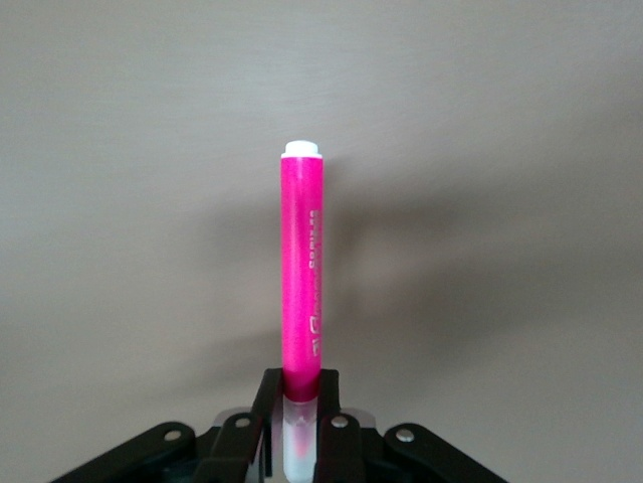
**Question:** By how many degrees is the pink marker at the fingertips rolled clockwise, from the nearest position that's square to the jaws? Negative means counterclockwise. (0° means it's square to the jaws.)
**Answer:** 3

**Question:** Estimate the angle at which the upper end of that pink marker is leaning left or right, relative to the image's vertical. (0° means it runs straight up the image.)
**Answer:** 1 degree right

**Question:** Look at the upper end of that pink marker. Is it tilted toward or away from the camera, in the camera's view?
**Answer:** toward the camera

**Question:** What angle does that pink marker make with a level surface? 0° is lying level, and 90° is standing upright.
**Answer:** 5 degrees

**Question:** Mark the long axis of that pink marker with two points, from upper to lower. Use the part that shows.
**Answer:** 304,141 and 299,402

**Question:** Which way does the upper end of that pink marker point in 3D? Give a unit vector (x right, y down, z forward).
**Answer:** (0.03, -0.99, -0.15)

